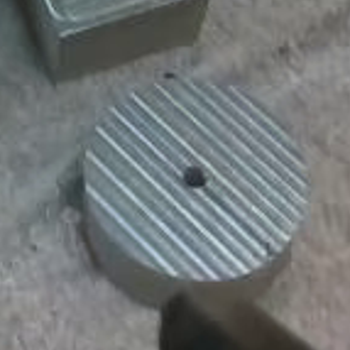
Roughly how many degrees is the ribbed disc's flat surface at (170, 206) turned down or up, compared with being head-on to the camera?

18 degrees up.

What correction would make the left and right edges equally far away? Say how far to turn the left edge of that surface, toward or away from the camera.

Turn it 4 degrees away from the camera.

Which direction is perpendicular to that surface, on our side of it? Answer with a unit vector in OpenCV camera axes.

x=0.06, y=-0.33, z=-0.94

